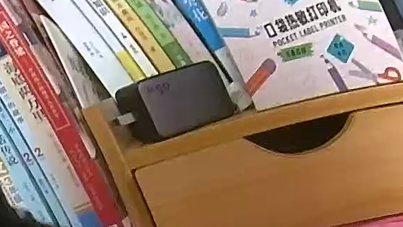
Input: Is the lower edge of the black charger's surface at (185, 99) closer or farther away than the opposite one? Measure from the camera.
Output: closer
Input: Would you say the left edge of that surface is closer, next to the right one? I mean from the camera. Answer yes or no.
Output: yes
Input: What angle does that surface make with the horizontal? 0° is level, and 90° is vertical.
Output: 71°
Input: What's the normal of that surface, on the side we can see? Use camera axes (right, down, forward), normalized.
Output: x=0.29, y=-0.37, z=-0.88
